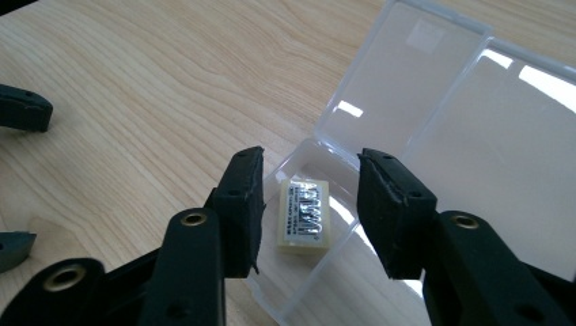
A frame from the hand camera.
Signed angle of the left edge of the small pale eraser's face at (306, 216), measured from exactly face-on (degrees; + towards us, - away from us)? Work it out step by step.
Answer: Normal (right, down, forward): x=0.02, y=-0.55, z=-0.83
Result: 5
